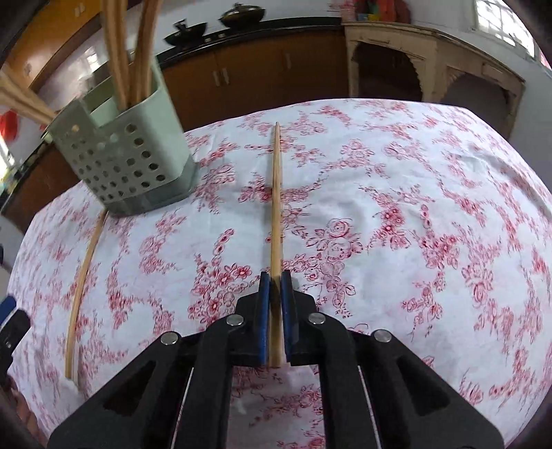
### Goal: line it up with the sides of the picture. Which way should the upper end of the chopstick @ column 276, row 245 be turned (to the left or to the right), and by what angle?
0 degrees.

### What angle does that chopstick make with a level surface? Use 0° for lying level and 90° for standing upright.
1 degree.

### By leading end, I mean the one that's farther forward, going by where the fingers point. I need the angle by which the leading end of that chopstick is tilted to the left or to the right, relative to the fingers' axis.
0 degrees.

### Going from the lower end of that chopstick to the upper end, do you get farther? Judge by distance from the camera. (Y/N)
Y

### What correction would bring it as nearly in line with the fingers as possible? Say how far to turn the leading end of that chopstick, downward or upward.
Turn it 36 degrees down.

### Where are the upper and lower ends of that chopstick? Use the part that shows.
column 277, row 122 and column 275, row 367

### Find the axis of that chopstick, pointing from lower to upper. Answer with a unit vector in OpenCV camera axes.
x=0.01, y=-0.78, z=0.63

